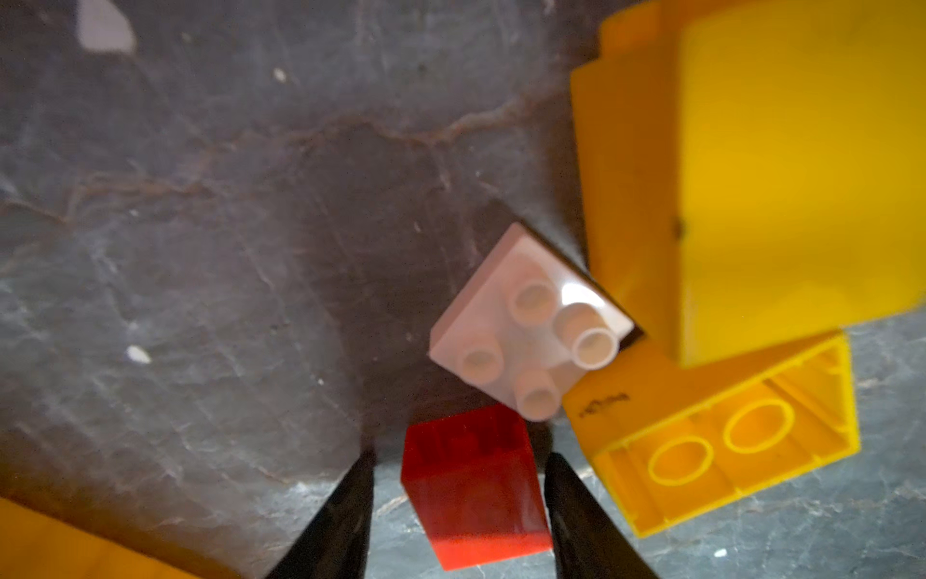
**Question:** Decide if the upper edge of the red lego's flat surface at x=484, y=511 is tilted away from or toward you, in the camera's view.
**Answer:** Toward

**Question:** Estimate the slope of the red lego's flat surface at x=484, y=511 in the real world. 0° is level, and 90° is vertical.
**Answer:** 3 degrees

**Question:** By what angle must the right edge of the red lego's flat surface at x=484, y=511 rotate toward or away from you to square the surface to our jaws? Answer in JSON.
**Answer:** {"turn": "toward", "degrees": 1}

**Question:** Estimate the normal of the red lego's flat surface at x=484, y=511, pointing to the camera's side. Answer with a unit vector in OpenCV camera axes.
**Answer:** (0.04, 0.39, -0.92)

